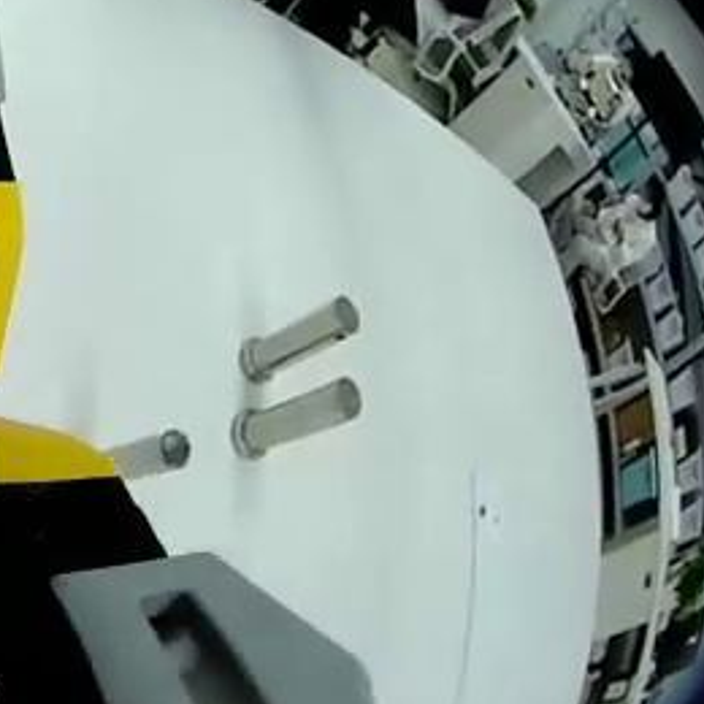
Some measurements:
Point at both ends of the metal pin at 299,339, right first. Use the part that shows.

356,309 and 240,367

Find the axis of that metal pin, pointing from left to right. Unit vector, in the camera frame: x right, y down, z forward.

x=0.79, y=-0.32, z=-0.53

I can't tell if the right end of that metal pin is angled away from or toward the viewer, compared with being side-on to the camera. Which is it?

Toward

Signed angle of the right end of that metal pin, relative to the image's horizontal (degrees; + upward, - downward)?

27

